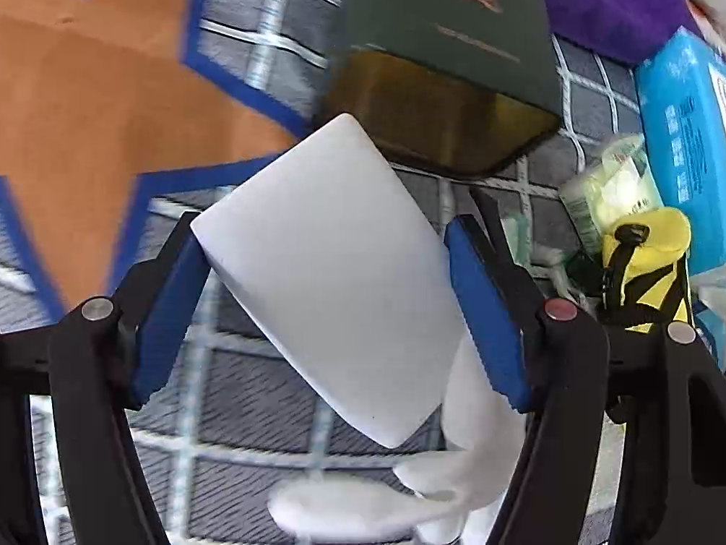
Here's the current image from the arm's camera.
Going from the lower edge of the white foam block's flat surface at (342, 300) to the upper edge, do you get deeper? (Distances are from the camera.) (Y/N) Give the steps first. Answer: Normal (right, down, forward): [0.21, 0.11, -0.97]
Result: N
